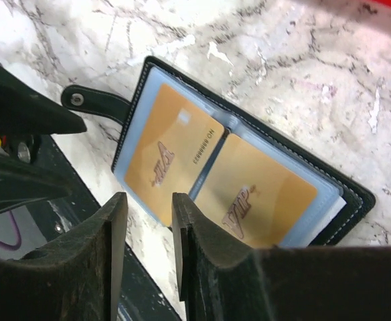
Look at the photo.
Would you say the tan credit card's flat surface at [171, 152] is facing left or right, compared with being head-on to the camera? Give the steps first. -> Normal (right, down, forward): (-0.58, 0.17, -0.80)
Result: Left
